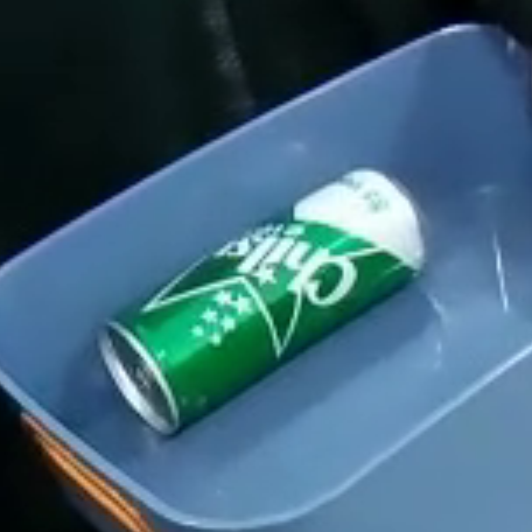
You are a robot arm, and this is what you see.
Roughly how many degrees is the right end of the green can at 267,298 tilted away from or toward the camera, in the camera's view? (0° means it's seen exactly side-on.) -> 23 deg away
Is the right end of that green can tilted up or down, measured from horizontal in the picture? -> up
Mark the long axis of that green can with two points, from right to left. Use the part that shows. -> 414,206 and 123,395
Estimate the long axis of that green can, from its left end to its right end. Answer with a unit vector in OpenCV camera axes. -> [0.77, -0.49, 0.40]
